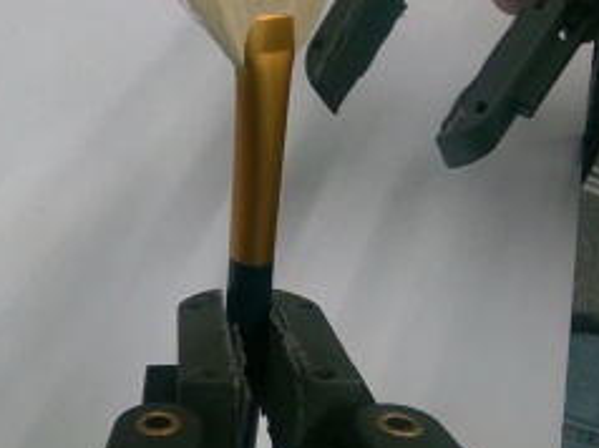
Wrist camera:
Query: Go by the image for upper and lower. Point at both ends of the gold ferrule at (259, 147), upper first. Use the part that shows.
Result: (265, 16) and (254, 265)
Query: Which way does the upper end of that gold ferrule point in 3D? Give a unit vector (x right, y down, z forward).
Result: x=0.07, y=-0.90, z=-0.42
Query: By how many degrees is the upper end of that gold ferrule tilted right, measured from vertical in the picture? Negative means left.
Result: 3
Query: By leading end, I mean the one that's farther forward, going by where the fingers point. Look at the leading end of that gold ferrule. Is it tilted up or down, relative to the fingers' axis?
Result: down
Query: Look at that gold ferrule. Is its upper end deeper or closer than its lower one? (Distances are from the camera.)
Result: closer
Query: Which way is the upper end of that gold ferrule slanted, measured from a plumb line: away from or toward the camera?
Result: away
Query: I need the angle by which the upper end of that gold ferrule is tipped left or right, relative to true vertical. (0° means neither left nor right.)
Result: 13 deg left
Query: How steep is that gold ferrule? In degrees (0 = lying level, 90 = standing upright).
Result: 63 deg
